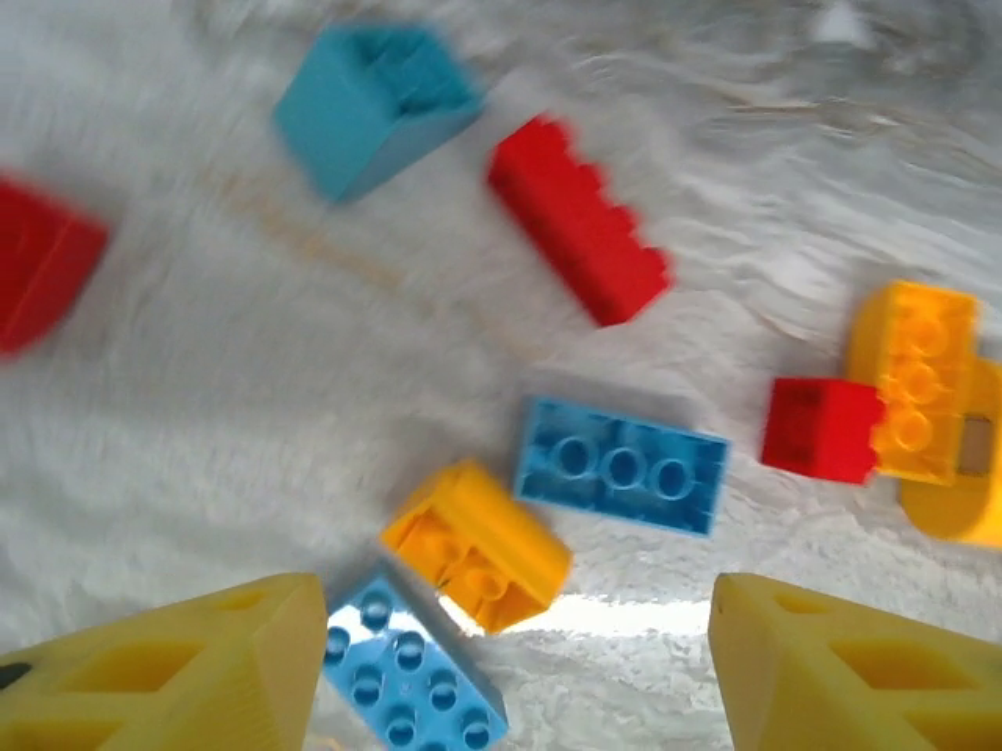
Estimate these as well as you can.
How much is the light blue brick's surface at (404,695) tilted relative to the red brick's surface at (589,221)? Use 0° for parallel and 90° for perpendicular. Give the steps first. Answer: Normal (right, down, forward): [0.15, -0.01, -0.99]
Other normal: [0.10, 0.03, -0.99]
Result: 4°
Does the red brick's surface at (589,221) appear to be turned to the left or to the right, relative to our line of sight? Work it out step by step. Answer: Normal (right, down, forward): [0.10, 0.03, -0.99]
Result: Right
